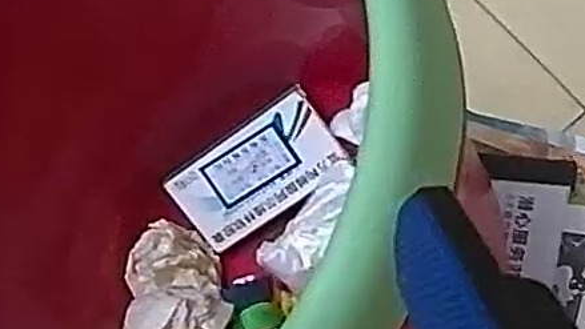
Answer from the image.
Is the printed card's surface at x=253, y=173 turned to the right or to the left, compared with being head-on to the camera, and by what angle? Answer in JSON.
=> {"direction": "left", "degrees": 4}
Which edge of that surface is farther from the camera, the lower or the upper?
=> lower
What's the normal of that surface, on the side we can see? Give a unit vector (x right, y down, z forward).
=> [-0.01, 0.28, -0.96]
